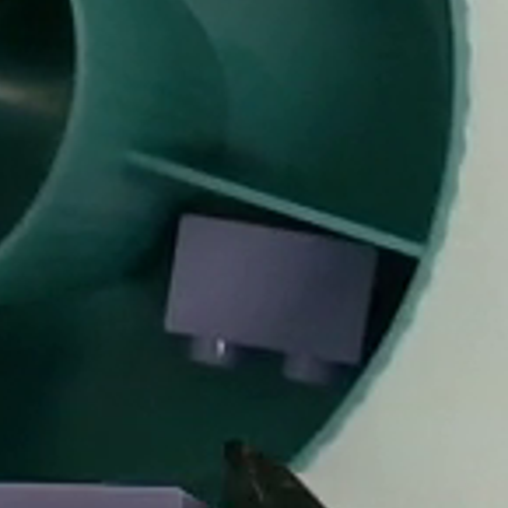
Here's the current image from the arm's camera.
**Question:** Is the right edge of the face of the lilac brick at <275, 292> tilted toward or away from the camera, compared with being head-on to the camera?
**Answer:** Toward.

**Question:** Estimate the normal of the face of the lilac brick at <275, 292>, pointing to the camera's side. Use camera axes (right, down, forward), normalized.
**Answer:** [-0.25, 0.01, -0.97]

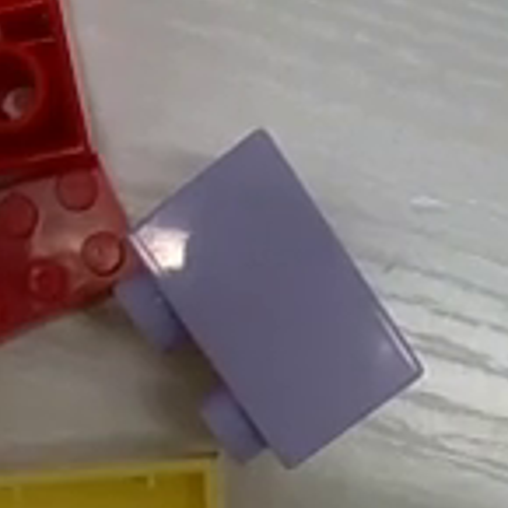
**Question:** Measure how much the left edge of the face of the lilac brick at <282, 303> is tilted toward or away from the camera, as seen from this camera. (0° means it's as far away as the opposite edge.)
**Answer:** Toward by 2 degrees.

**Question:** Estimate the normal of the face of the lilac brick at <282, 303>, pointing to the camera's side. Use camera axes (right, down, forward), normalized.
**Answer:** [0.02, -0.04, -1.00]

